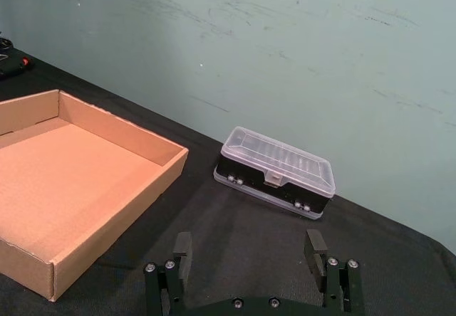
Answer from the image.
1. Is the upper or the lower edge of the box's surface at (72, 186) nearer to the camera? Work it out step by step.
Normal (right, down, forward): (0.31, -0.82, -0.49)
Result: Lower.
